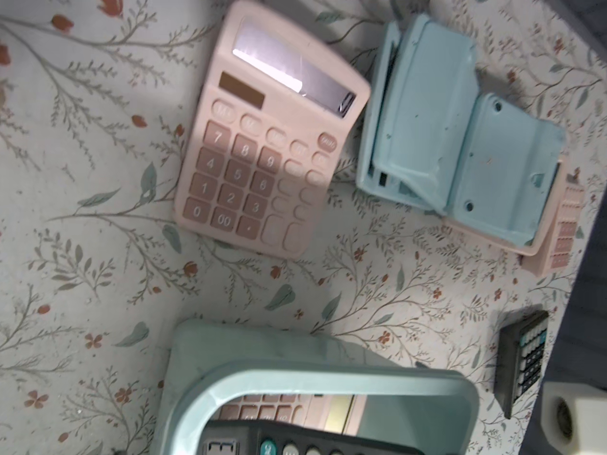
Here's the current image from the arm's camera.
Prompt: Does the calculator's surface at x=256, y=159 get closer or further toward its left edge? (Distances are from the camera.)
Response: closer

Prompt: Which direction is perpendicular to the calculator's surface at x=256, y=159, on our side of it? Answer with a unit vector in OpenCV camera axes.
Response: [0.46, 0.22, -0.86]

